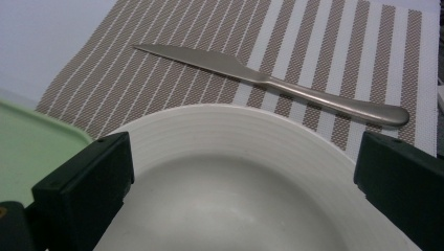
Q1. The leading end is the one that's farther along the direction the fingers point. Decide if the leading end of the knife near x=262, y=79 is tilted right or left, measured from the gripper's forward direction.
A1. left

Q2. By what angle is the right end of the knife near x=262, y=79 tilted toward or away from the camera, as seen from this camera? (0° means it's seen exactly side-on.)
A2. toward the camera by 8 degrees

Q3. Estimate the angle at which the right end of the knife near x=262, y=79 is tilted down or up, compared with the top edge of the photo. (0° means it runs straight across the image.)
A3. down by 18 degrees

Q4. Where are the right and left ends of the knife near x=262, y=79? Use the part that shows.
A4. x=405, y=124 and x=135, y=39

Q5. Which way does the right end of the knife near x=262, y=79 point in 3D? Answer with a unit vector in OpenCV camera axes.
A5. [0.92, 0.34, -0.21]

